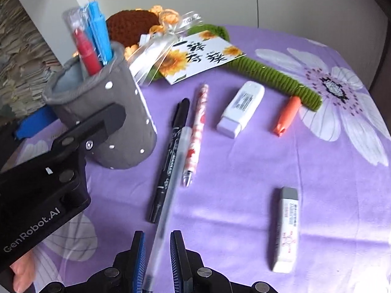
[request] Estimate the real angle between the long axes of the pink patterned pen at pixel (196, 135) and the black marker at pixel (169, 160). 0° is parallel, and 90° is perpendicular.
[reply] 1°
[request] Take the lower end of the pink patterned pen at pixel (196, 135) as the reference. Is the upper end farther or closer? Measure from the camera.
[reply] farther
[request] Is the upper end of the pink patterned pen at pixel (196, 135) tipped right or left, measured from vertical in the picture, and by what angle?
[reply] 10° right
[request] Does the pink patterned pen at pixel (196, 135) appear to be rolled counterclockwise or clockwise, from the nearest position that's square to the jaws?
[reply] clockwise
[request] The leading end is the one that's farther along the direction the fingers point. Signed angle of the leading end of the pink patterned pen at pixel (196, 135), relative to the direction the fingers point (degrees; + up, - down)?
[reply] 55
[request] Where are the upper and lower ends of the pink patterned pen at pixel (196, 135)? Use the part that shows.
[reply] (205, 83) and (186, 186)
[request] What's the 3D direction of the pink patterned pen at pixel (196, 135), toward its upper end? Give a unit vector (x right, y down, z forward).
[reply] (0.16, -0.81, 0.56)
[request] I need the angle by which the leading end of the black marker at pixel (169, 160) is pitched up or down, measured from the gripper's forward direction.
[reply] 56° up
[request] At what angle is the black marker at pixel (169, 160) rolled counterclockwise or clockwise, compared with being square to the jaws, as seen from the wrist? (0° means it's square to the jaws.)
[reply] 17° clockwise
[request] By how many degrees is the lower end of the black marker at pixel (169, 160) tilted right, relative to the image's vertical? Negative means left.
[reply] -14
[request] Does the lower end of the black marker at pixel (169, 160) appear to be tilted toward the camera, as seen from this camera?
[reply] yes
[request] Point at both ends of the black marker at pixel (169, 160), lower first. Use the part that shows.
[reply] (153, 223) and (185, 98)
